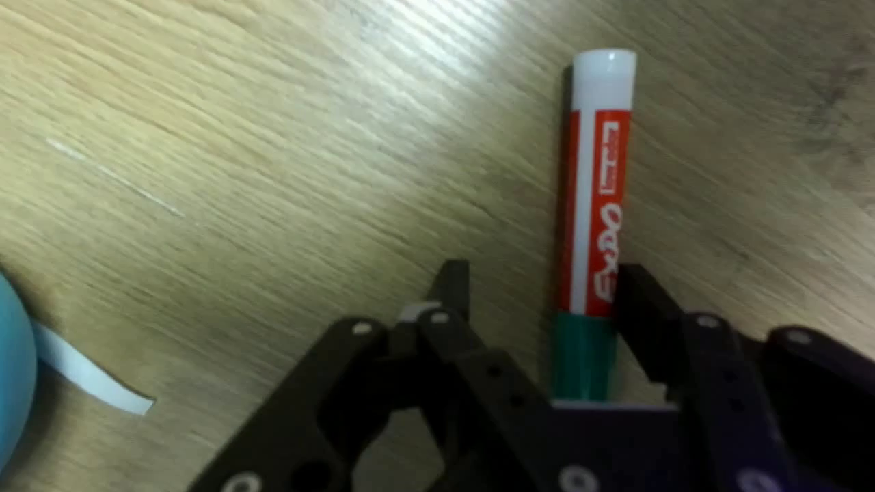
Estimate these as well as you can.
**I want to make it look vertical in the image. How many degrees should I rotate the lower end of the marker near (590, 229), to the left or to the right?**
Turn it 4° to the right.

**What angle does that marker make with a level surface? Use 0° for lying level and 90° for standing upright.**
2°.

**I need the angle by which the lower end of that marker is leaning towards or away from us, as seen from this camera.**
5° away from us.

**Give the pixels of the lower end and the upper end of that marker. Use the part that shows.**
(577, 402) and (604, 49)

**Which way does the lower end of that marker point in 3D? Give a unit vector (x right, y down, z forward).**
(-0.04, 0.99, 0.13)

